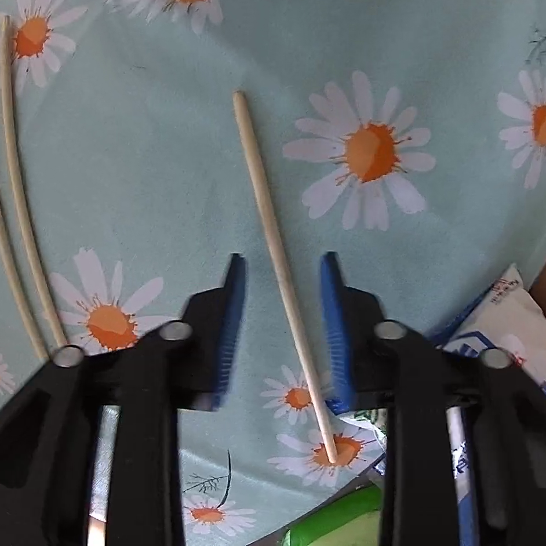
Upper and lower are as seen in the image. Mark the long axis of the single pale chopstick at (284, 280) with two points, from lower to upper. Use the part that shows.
(336, 464) and (236, 90)
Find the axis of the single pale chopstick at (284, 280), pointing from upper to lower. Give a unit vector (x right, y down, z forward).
x=0.24, y=0.90, z=0.36
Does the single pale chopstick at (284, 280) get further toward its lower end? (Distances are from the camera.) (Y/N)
Y
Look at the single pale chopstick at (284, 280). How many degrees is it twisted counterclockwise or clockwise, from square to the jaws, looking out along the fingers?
14° counterclockwise.
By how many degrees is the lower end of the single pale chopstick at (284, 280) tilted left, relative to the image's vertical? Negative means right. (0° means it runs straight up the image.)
-15
